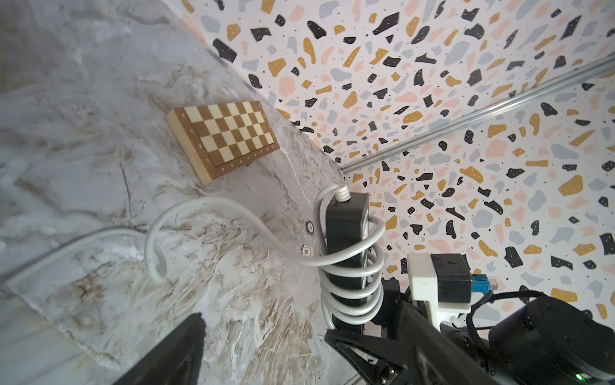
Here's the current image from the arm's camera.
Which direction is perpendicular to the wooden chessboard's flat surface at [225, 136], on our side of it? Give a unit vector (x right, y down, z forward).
[0.81, -0.28, -0.51]
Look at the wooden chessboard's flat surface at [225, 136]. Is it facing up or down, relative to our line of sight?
up
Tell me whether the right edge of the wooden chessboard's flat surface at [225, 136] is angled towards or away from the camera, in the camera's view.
away from the camera
